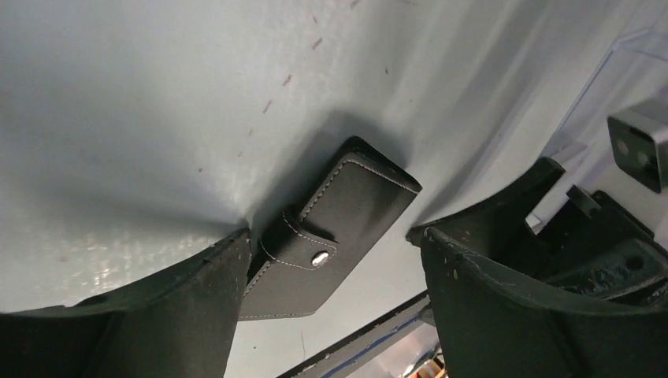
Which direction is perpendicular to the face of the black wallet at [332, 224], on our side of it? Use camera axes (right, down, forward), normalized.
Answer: (0.52, 0.60, -0.61)
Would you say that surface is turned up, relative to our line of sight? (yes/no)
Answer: No.
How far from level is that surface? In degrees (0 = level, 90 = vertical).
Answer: 5°.
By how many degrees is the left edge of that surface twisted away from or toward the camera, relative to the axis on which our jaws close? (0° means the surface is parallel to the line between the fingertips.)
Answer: Toward the camera by 32°.
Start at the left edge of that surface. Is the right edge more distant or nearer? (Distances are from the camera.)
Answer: More distant.
